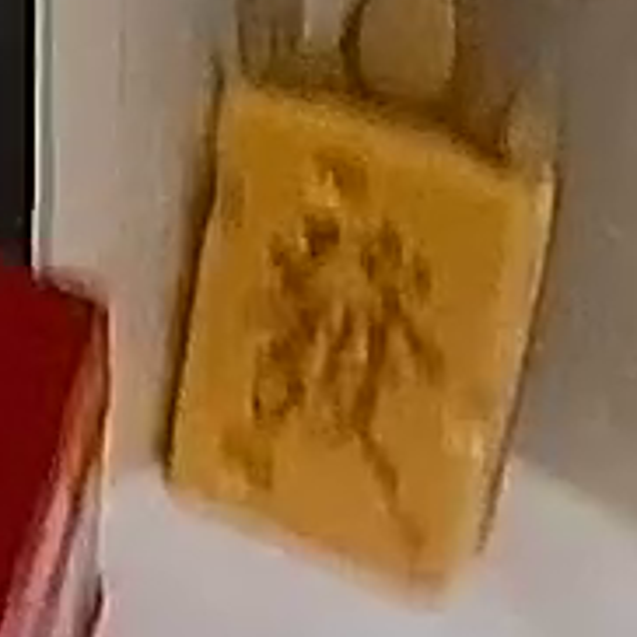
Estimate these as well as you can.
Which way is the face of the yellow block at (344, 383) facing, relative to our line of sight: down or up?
down
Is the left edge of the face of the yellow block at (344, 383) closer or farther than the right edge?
farther
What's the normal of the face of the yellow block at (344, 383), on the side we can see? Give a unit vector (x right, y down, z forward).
(-0.30, 0.22, -0.93)
